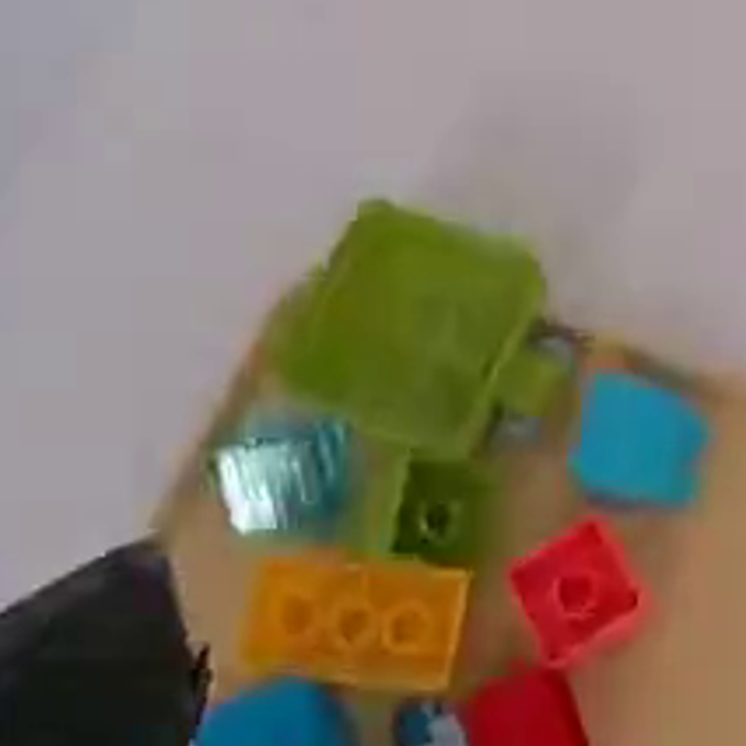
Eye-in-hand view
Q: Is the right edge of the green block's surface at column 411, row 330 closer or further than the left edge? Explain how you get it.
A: Normal (right, down, forward): x=-0.34, y=-0.19, z=-0.92
Result: Closer
